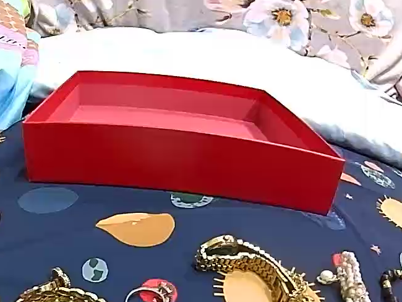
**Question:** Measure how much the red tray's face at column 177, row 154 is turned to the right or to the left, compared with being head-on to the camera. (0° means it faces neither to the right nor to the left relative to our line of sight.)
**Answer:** 3 degrees to the right.

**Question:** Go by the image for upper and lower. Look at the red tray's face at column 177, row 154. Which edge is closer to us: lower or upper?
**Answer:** The upper edge.

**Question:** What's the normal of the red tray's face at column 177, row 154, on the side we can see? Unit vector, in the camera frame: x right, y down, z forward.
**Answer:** (0.10, 0.37, -0.92)

